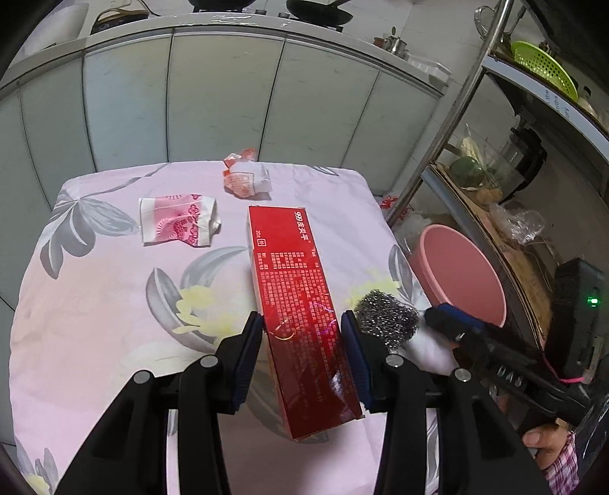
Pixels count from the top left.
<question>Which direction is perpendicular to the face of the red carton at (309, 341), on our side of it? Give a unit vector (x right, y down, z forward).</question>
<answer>(0.27, -0.59, -0.76)</answer>
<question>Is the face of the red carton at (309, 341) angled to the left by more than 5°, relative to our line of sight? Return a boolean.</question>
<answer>False</answer>
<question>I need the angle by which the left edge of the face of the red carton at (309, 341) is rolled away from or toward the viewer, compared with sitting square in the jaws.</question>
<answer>15° toward the viewer</answer>
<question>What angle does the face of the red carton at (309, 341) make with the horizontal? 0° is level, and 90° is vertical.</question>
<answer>3°</answer>
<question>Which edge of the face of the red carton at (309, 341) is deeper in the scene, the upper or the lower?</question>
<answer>The upper edge</answer>
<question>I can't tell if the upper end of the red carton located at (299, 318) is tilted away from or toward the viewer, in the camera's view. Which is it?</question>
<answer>Away from the viewer</answer>
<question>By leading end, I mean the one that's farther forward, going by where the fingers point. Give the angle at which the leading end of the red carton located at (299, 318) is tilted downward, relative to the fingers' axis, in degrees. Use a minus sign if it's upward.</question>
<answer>-43</answer>
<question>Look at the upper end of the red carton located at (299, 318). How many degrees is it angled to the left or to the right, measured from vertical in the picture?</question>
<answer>13° to the left</answer>
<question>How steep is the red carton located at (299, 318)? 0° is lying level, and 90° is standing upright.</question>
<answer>4°</answer>
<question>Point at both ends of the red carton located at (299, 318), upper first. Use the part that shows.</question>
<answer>(273, 201) and (327, 432)</answer>
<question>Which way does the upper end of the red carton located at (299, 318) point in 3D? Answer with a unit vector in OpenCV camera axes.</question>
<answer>(-0.23, -0.81, 0.54)</answer>
